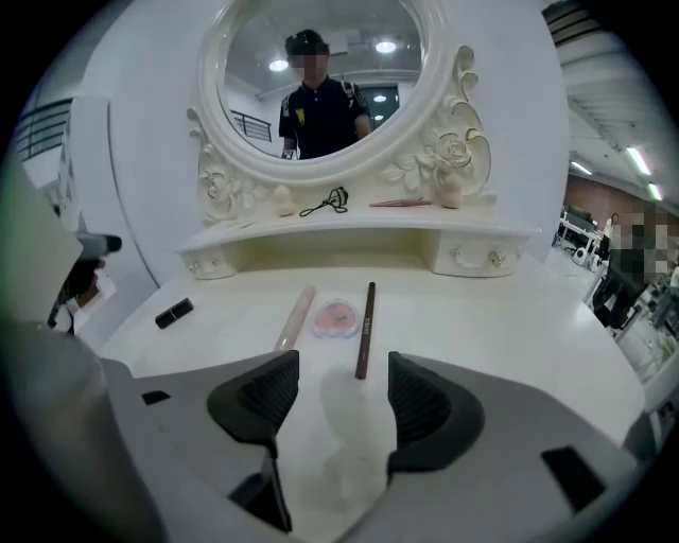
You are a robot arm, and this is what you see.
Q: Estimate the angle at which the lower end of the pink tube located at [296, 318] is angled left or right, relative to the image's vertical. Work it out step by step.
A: Ends: lower [281, 353]; upper [311, 286]
Result: 24 degrees left
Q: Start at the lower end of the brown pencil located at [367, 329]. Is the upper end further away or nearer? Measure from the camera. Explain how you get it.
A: Ends: upper [372, 282]; lower [360, 379]
Axis, lower to upper (right, down, forward): [0.23, -0.55, 0.81]
Result: Further away
